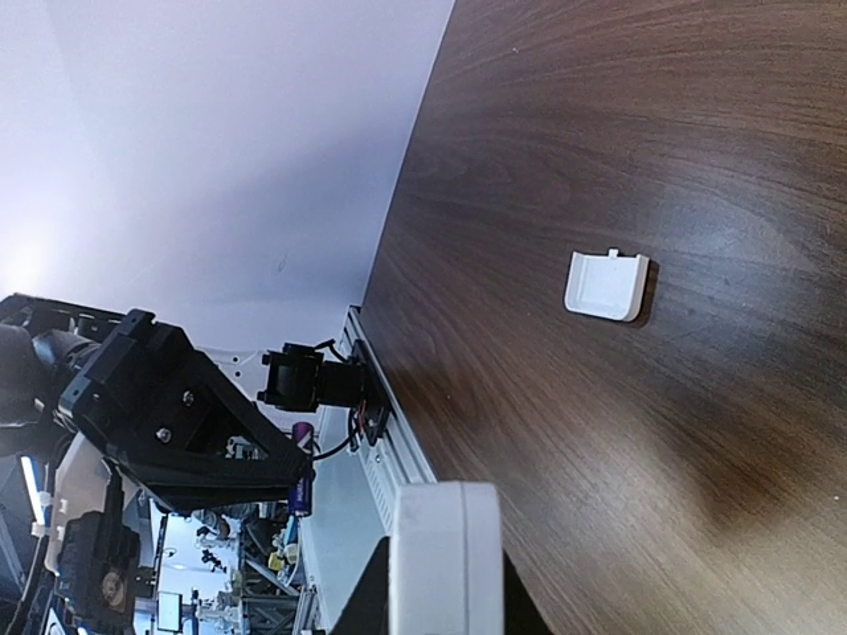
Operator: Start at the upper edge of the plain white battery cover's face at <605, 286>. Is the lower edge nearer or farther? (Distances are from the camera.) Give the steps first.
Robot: Normal (right, down, forward): [-0.90, -0.18, -0.40]
Result: nearer
